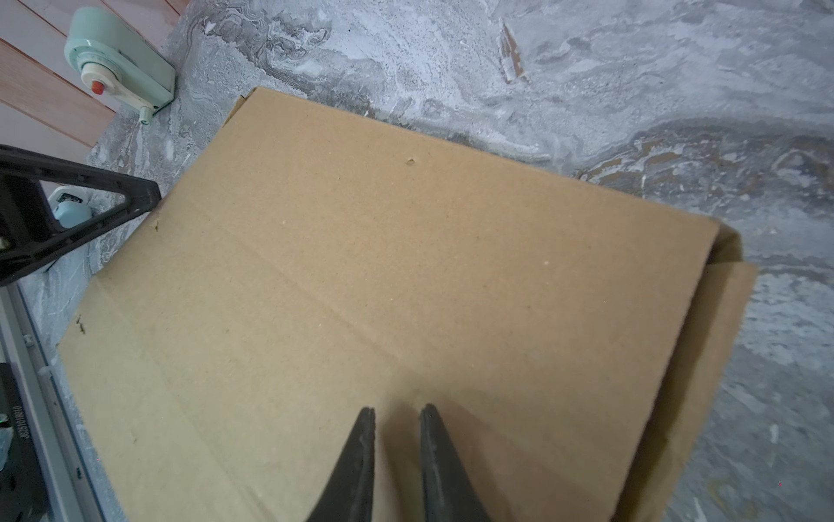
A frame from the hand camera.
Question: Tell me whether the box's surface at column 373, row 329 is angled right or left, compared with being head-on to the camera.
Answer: left

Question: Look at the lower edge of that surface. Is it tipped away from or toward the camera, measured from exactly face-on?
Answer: toward the camera

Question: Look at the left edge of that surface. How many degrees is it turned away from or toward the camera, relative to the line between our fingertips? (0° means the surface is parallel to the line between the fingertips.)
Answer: 20° away from the camera

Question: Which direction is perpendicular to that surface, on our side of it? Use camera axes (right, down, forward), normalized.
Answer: (-0.27, -0.35, -0.90)

